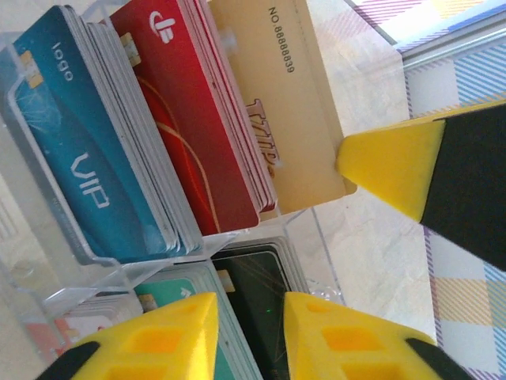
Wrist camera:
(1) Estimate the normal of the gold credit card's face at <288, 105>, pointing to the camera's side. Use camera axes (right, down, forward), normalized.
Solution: (0.06, 0.16, -0.98)
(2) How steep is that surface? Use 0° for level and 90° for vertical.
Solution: 46°
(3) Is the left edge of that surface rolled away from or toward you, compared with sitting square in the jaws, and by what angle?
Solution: 2° toward
